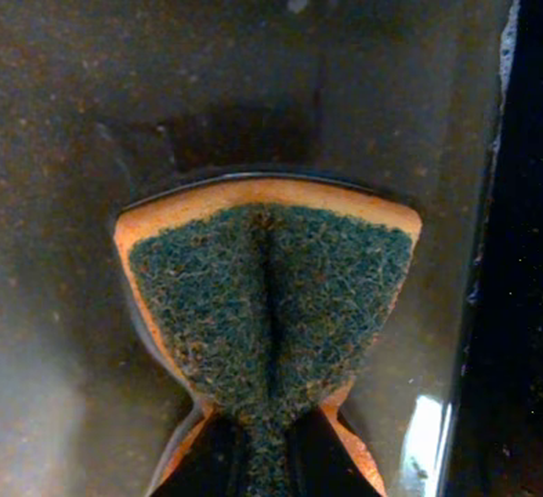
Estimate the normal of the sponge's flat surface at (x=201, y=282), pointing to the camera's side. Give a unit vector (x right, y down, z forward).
[0.13, -0.08, -0.99]
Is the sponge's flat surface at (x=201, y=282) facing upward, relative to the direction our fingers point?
yes
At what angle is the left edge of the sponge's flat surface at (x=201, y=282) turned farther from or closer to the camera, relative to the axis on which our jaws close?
closer to the camera by 7 degrees
